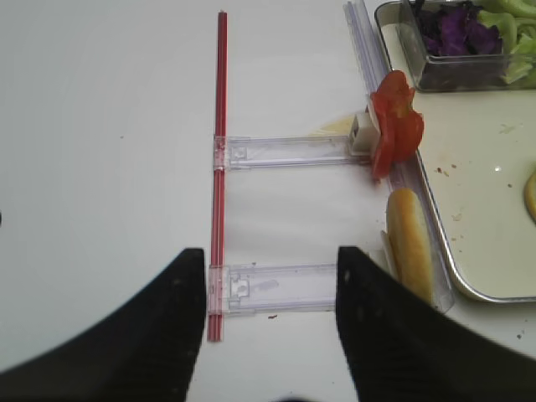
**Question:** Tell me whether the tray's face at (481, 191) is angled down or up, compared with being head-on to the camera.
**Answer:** up

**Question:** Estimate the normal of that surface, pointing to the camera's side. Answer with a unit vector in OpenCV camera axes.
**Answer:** x=-0.01, y=-0.50, z=-0.86

